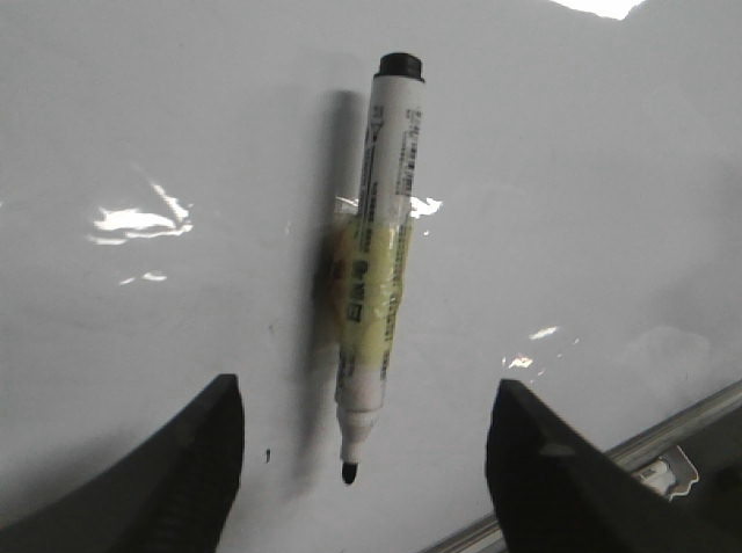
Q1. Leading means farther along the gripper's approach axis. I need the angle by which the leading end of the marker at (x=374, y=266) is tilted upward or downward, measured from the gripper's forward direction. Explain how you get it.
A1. Ends: upper (x=400, y=53); lower (x=348, y=483)
Axis, lower to upper (right, down, forward): (0.12, -0.99, -0.12)
Fingers: (-0.01, -0.38, 0.92)
Result: Upward by 74°.

